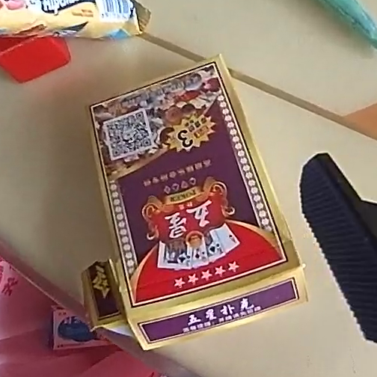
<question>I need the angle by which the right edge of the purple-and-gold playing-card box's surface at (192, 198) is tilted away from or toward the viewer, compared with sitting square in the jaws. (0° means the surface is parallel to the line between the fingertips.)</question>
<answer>Toward by 16 deg.</answer>
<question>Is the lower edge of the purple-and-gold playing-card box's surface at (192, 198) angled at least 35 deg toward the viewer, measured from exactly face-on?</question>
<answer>Nope.</answer>
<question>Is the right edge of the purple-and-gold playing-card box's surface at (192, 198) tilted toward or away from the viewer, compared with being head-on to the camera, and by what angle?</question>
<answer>Toward by 10 deg.</answer>
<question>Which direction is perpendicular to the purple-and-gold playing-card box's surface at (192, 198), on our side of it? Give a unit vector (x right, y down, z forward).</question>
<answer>x=-0.17, y=-0.26, z=-0.95</answer>
